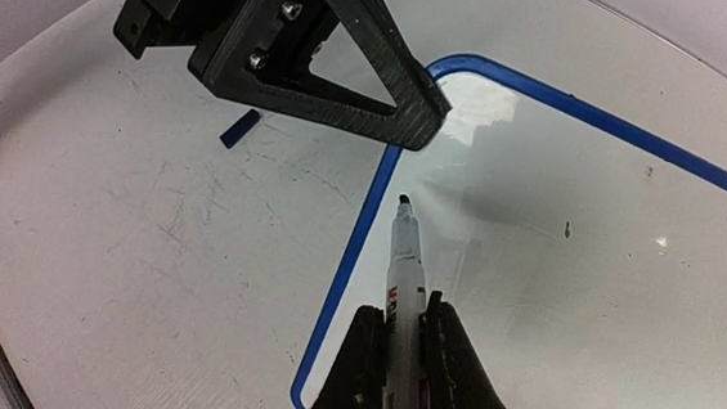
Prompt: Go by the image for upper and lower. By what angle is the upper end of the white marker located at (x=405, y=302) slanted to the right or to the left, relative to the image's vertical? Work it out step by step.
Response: Ends: upper (x=407, y=196); lower (x=403, y=408)
Result: 1 degree to the right

